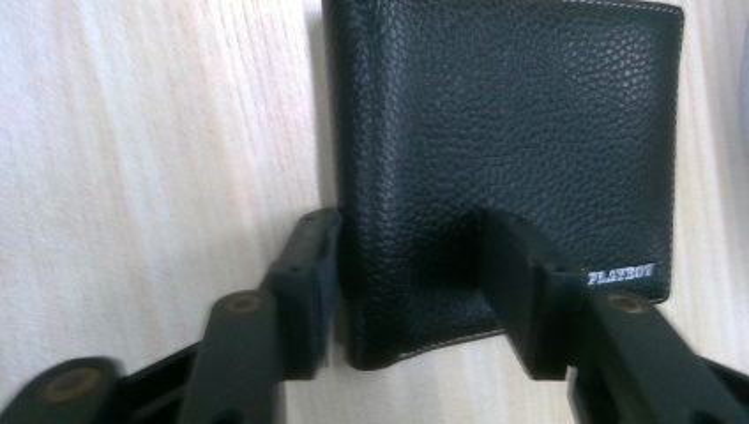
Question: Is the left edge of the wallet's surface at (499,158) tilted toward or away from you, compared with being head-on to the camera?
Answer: Toward me.

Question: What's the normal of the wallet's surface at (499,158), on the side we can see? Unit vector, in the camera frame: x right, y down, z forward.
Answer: (0.26, 0.06, -0.96)

